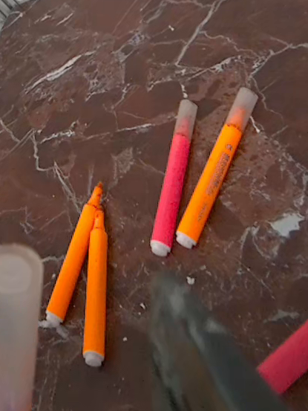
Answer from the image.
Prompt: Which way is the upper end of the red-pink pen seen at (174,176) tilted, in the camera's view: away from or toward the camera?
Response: away from the camera

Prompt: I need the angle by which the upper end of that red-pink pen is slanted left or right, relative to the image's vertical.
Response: right by 11°

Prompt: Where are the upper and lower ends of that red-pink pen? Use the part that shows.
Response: (189,100) and (159,256)

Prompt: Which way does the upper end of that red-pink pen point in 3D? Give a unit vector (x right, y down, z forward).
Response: (0.24, -0.88, 0.42)

